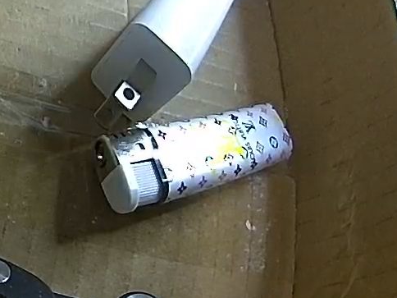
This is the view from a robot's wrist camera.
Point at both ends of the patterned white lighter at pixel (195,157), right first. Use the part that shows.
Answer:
(288,124) and (100,183)
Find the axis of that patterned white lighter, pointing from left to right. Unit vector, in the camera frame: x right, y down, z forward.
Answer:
x=0.71, y=-0.18, z=0.69
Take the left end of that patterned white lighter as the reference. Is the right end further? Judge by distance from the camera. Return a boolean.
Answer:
true
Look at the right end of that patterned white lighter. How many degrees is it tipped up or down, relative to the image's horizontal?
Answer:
up by 17°
